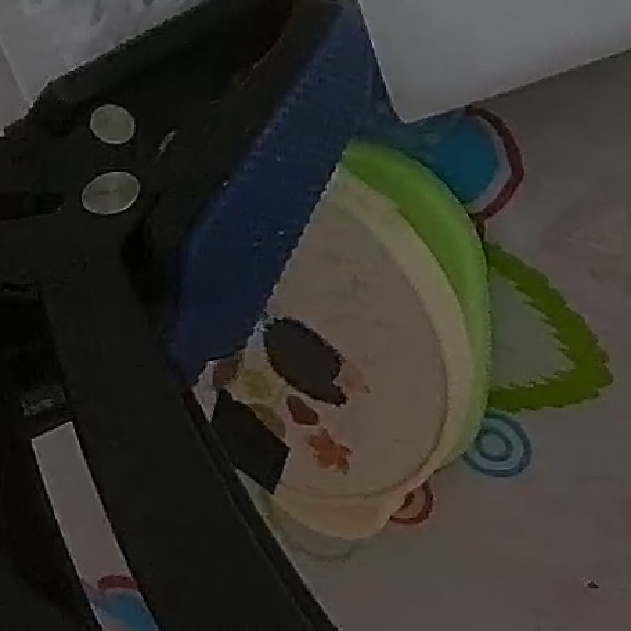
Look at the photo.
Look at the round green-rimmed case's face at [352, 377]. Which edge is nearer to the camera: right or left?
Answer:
Right.
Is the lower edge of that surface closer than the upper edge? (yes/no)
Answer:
No.
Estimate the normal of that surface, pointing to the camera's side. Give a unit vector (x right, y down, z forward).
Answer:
x=-0.50, y=0.33, z=-0.80
